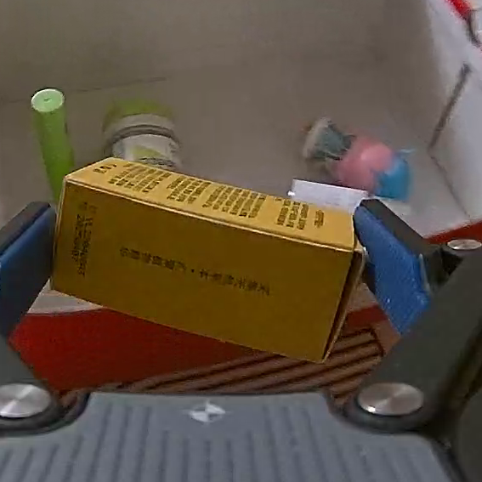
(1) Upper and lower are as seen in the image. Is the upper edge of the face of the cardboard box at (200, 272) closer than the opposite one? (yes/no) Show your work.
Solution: Normal (right, down, forward): x=-0.16, y=0.35, z=-0.92
Result: yes
